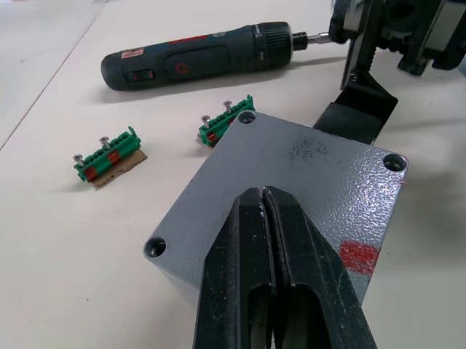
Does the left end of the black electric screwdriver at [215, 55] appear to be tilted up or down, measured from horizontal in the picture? down
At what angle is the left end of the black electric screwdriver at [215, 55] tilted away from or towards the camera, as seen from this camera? away from the camera by 2°
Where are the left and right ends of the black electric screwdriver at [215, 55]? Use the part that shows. [103, 78] and [329, 33]
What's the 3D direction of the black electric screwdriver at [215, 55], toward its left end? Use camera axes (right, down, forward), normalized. x=-0.98, y=0.17, z=0.05
